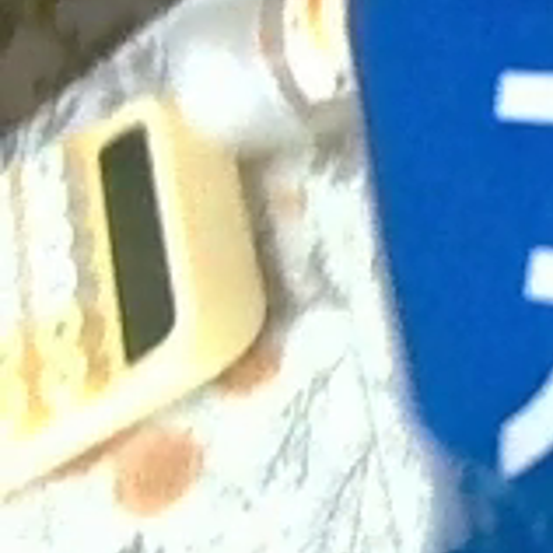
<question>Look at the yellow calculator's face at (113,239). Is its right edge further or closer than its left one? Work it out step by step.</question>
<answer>Normal (right, down, forward): [-0.53, -0.47, -0.71]
Result: Closer</answer>
